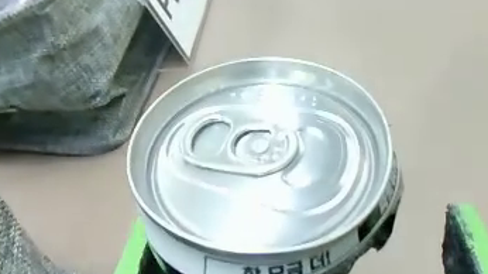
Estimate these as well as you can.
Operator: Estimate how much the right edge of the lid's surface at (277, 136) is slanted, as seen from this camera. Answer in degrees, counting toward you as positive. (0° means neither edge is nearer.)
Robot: 6
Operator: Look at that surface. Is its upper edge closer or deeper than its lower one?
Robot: deeper
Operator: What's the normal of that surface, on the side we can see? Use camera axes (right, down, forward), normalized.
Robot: x=-0.13, y=-0.67, z=-0.73
